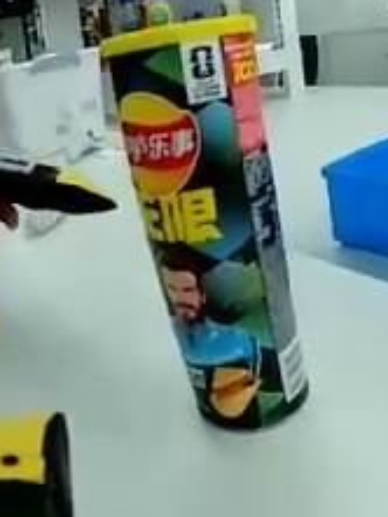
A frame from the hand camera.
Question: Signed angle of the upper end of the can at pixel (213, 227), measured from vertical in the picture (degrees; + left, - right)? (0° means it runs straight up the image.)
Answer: 12

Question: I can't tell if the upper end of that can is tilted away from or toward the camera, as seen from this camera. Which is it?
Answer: toward the camera

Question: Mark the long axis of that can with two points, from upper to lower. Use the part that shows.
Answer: (178, 23) and (260, 428)

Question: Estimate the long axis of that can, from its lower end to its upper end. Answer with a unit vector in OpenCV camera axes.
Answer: [-0.20, -0.88, -0.43]

